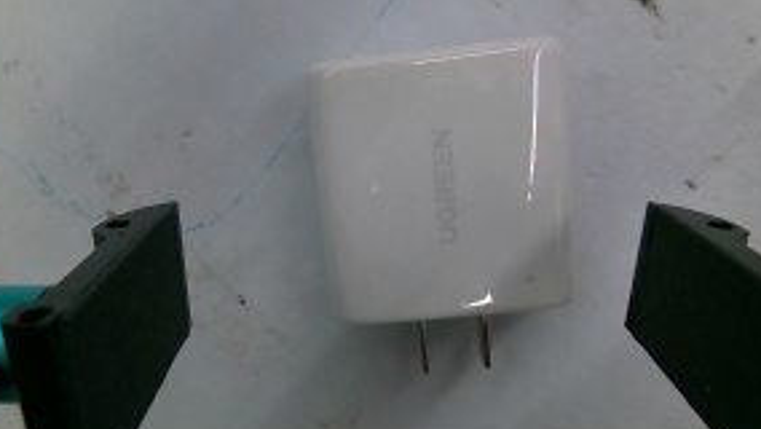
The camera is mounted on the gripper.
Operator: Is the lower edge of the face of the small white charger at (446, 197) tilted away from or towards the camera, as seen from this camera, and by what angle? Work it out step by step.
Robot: Normal (right, down, forward): (-0.02, 0.12, -0.99)
Result: away by 5°
